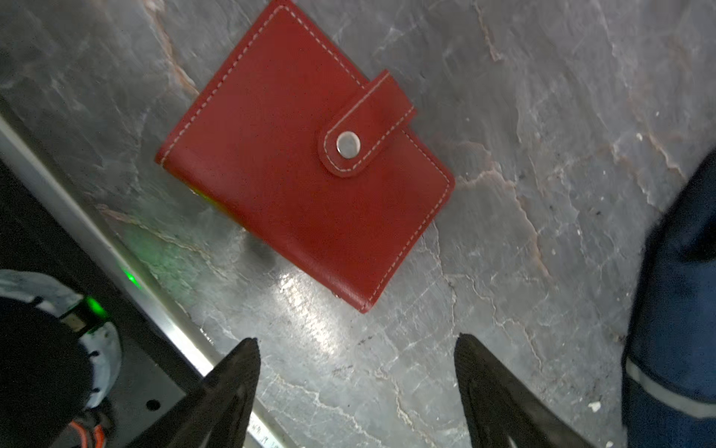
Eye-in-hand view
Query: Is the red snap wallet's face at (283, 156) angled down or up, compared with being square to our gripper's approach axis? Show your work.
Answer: Normal (right, down, forward): [0.19, 0.20, -0.96]
Fingers: [-0.02, -0.48, 0.88]
Result: up
